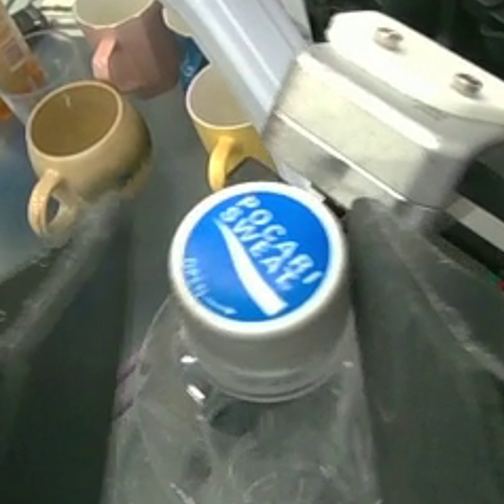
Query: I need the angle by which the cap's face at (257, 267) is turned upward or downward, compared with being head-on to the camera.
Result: Up by 26°
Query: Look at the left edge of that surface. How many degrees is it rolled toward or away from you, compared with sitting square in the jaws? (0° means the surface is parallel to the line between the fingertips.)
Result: Away by 3°
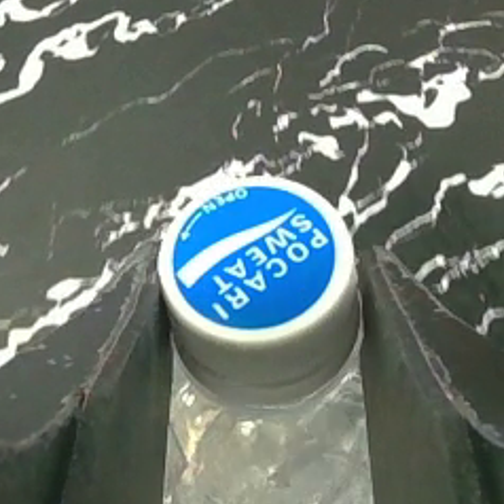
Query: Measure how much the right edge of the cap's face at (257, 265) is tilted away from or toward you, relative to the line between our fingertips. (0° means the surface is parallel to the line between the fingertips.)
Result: Toward by 7°
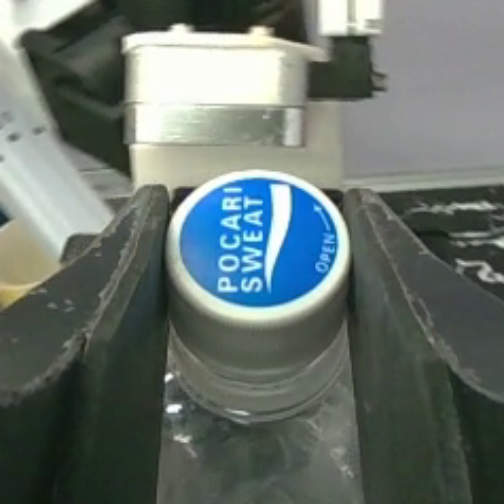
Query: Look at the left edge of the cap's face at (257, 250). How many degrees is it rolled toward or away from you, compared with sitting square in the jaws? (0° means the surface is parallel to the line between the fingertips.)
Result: Away by 1°
